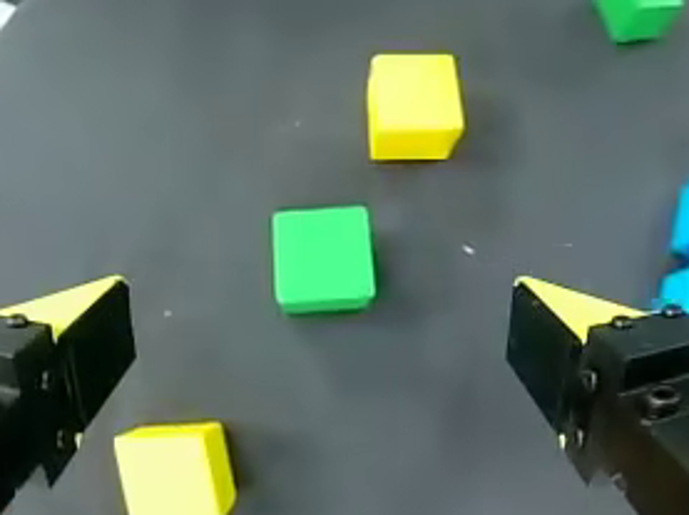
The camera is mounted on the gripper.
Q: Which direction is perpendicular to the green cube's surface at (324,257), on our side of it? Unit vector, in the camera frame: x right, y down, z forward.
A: [0.04, -0.22, -0.97]
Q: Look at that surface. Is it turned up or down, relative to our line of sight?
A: Up
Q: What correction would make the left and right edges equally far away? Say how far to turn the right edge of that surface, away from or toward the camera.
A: 0°
